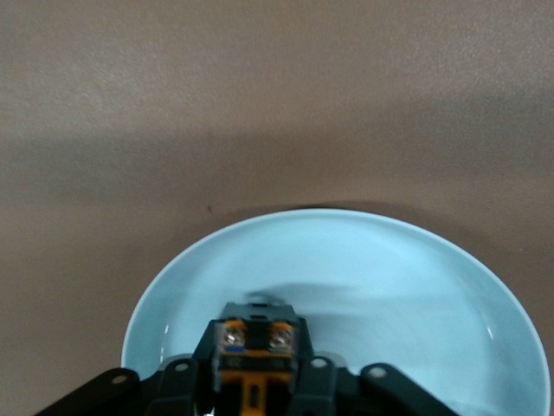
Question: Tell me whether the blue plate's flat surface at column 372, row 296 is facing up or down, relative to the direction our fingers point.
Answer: Down

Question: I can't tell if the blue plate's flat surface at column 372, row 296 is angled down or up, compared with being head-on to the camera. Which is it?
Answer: Down

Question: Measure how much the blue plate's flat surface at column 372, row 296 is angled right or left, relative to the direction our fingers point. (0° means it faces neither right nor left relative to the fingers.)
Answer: Left by 8 degrees

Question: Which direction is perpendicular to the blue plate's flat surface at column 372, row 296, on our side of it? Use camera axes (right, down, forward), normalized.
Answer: x=-0.14, y=0.30, z=-0.94

